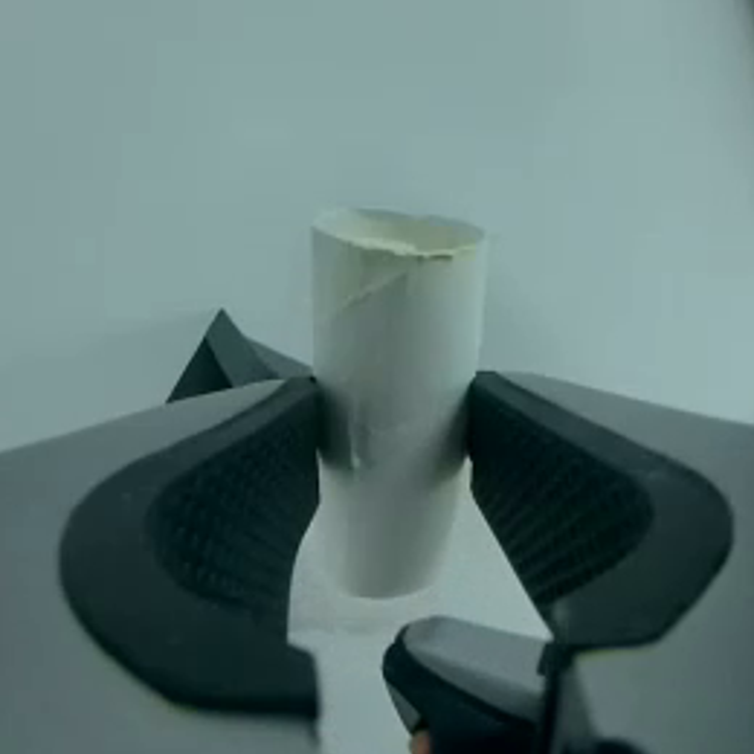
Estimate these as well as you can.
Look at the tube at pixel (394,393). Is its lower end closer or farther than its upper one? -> Farther
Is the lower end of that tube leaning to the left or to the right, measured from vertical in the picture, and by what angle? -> 0 degrees
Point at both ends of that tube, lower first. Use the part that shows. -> (394,598) and (392,209)
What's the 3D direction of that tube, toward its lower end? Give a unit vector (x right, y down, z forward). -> x=0.02, y=0.82, z=0.57
